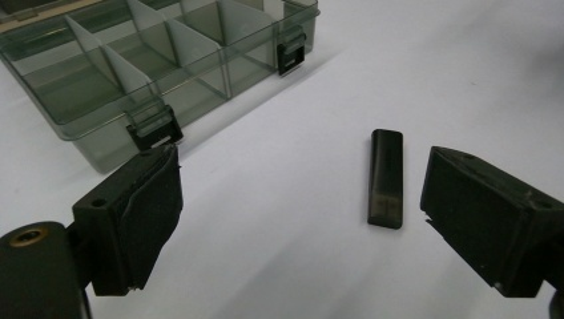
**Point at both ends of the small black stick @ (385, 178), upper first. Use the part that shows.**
(386, 129) and (385, 228)

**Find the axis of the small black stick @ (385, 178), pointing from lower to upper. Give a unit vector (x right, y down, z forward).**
x=0.22, y=-0.77, z=0.59

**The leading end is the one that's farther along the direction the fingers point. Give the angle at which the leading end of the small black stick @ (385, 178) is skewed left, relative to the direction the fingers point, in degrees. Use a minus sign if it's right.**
-16

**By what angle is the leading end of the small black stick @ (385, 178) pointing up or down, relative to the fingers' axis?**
up by 35 deg

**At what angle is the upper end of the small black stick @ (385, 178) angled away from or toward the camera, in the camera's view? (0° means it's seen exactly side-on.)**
away by 37 deg

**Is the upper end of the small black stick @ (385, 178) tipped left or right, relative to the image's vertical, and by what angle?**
right by 1 deg

